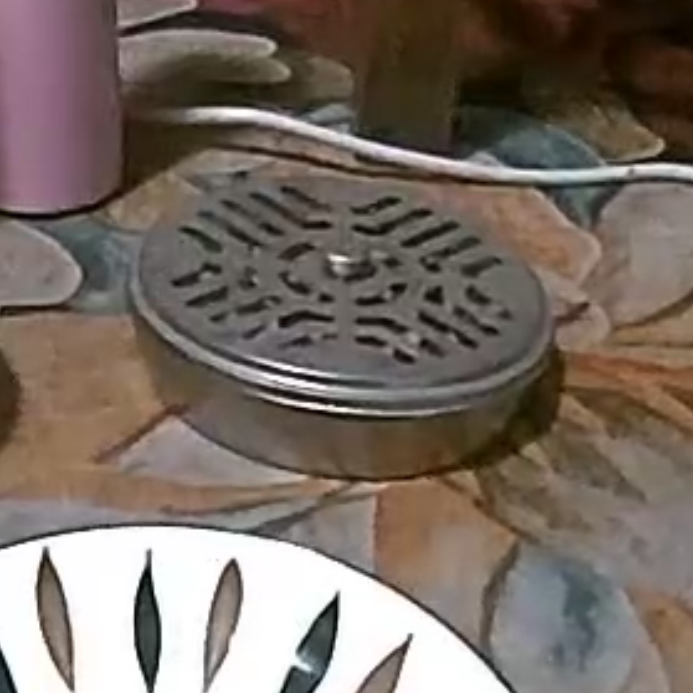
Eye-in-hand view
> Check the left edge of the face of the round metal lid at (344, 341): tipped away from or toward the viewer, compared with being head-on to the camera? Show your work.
Normal (right, down, forward): [0.10, -0.82, -0.56]
Result: toward the viewer
